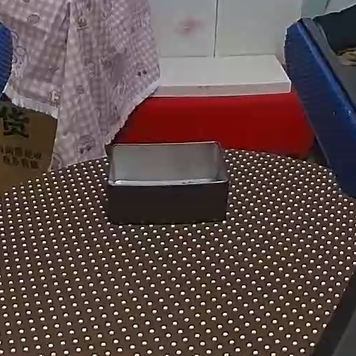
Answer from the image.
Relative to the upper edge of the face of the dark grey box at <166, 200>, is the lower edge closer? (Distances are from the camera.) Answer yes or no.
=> no
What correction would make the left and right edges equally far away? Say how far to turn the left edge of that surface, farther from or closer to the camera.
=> turn it farther from the camera by 3°
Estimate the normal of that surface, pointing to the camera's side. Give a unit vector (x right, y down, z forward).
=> (0.06, 0.61, -0.79)
